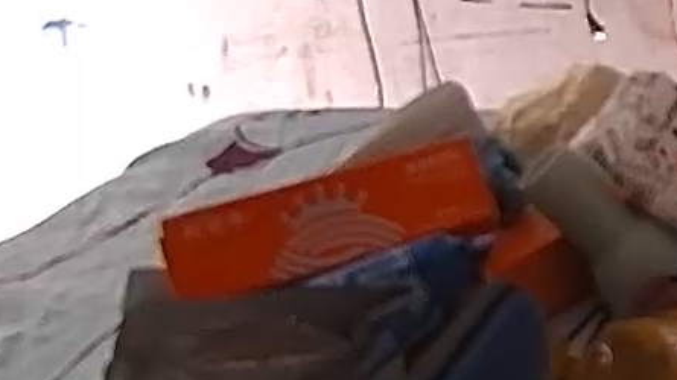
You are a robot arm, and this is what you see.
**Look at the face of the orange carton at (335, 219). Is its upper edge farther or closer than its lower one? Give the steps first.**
Normal (right, down, forward): [0.01, -0.32, -0.95]
Result: Farther.

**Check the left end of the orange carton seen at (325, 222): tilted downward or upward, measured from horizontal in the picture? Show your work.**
Ends: left (166, 275); right (486, 169)
Result: Down.

